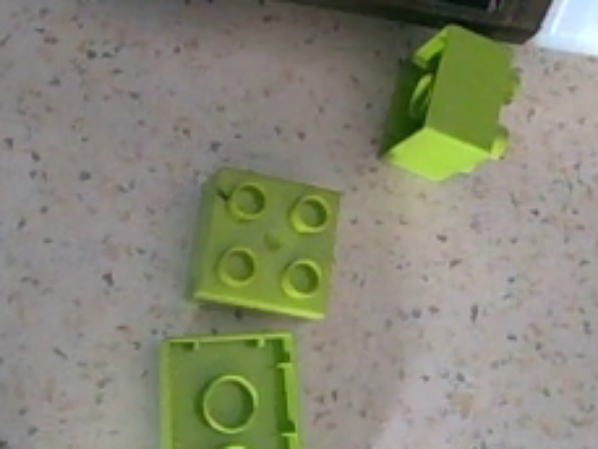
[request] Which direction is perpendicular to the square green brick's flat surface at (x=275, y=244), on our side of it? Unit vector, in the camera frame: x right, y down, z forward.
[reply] x=0.26, y=-0.17, z=-0.95
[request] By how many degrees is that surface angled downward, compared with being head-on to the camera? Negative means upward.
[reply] -9
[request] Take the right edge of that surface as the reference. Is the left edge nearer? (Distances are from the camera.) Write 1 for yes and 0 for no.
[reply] 1
